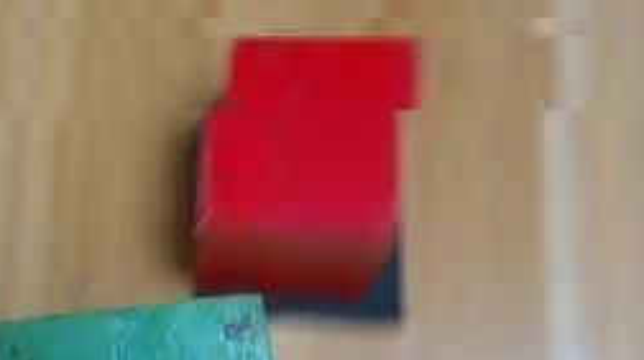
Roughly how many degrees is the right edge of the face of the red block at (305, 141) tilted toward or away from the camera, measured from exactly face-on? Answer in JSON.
{"direction": "away", "degrees": 7}
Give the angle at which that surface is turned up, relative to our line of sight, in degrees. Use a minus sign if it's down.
26
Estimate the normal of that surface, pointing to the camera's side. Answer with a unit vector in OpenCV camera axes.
[0.12, -0.40, -0.91]
